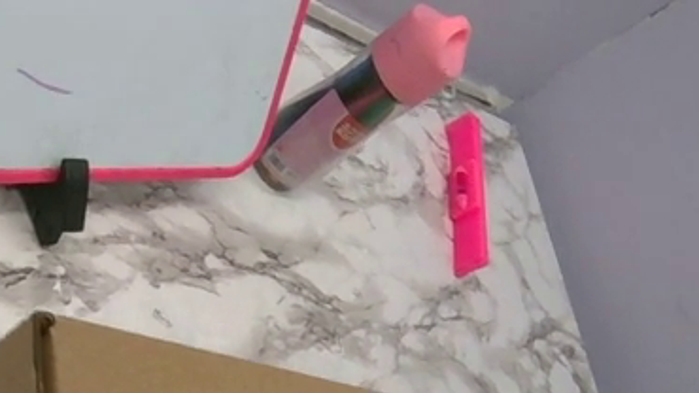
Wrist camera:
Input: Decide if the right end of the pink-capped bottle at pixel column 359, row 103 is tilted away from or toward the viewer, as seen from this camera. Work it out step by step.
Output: Ends: right column 471, row 26; left column 258, row 173
Axis, left to right (right, down, forward): (0.78, -0.44, -0.44)
Result: toward the viewer
